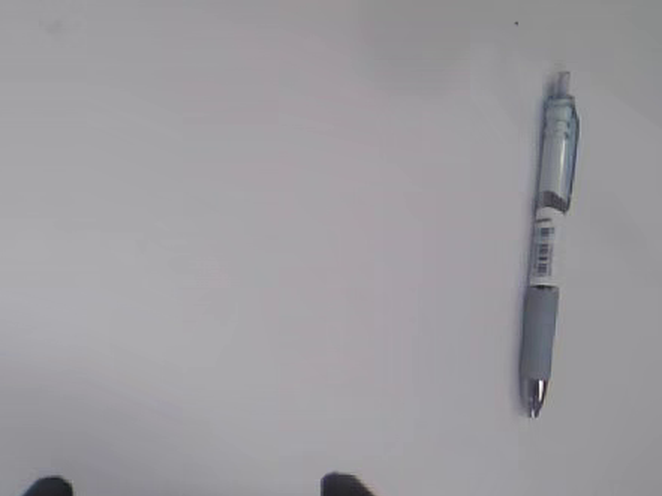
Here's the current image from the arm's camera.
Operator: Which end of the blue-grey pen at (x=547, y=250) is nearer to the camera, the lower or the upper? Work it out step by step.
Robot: Ends: upper (x=567, y=72); lower (x=528, y=416)
Axis, lower to upper (right, down, forward): x=0.12, y=-0.97, z=0.21
Result: the lower end
